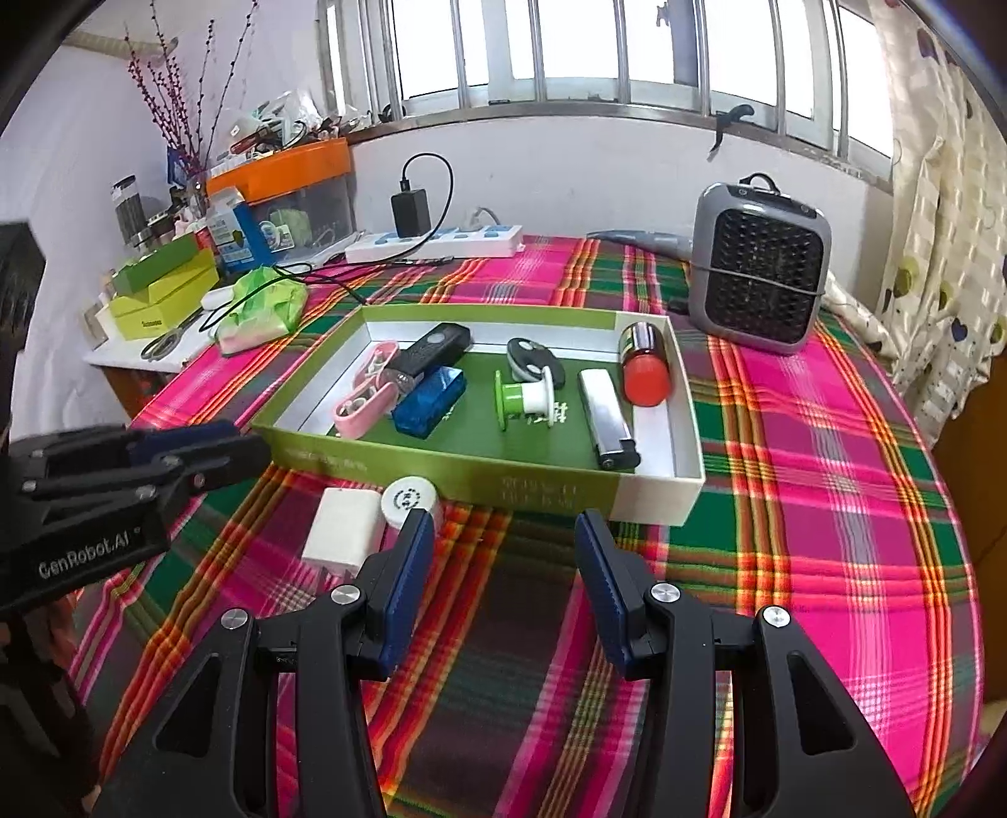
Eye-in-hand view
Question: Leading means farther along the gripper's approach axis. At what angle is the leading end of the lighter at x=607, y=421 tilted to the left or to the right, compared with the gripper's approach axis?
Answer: left by 1 degree

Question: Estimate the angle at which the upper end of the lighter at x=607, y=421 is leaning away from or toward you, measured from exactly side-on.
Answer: away by 46 degrees

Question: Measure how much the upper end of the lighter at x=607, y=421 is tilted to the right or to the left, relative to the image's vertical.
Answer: left by 17 degrees

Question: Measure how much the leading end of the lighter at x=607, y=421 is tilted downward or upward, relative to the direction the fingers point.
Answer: up by 28 degrees

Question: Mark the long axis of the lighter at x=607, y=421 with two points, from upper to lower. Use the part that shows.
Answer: x=590, y=368 and x=623, y=475

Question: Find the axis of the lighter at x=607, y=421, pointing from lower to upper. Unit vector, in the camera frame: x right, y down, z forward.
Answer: [-0.02, -0.65, 0.76]

